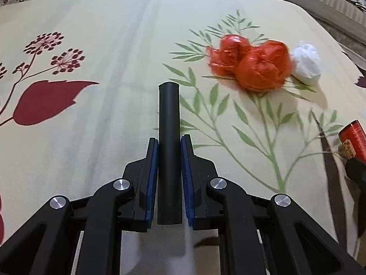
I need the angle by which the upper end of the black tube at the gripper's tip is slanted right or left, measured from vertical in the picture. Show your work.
Ends: upper column 169, row 81; lower column 169, row 224
Result: 0 deg.
